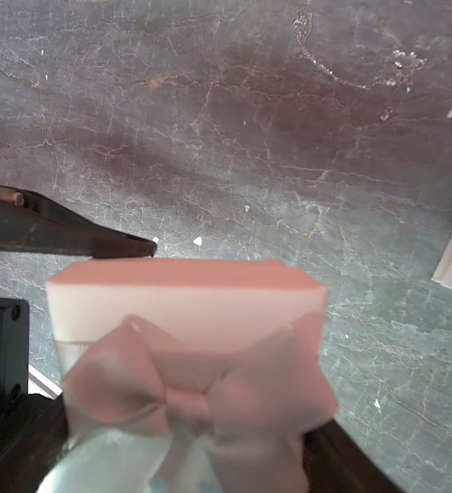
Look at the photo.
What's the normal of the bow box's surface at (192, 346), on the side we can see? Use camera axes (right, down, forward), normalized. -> (0.10, -0.01, -1.00)
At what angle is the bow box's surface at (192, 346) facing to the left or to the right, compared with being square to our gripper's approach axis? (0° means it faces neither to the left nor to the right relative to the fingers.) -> 4 deg left
